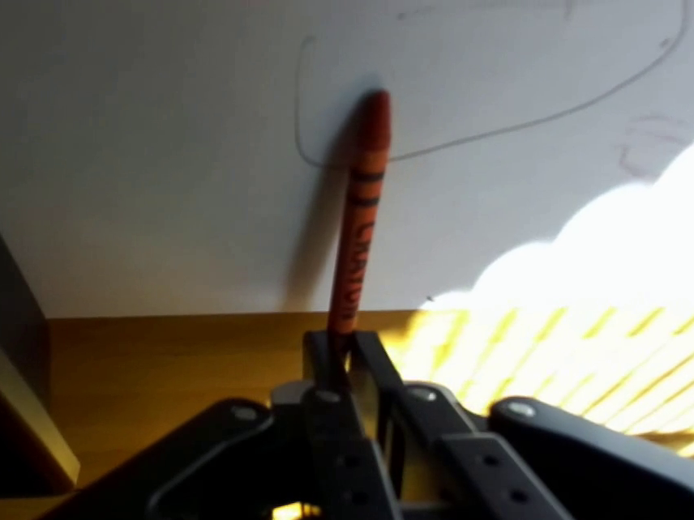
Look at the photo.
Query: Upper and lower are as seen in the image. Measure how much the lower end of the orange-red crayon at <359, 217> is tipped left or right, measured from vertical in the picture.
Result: left by 10°
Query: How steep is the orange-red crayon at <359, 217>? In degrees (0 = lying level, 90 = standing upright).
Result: 11°
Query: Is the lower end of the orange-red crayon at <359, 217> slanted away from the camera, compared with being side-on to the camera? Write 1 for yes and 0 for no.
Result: 1
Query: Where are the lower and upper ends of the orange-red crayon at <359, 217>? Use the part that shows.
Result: <338, 335> and <381, 90>
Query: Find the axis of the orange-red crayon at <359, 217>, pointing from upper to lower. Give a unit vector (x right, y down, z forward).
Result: x=-0.12, y=0.73, z=0.67
